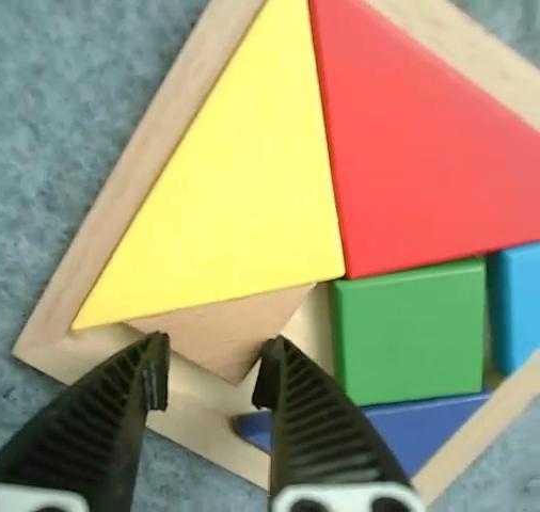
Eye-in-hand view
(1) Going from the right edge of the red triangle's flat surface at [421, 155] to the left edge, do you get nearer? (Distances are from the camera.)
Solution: Yes.
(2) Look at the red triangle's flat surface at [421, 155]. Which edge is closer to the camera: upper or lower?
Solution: The upper edge.
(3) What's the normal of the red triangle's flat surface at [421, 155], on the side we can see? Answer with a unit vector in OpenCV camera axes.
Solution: (0.12, 0.33, -0.94)
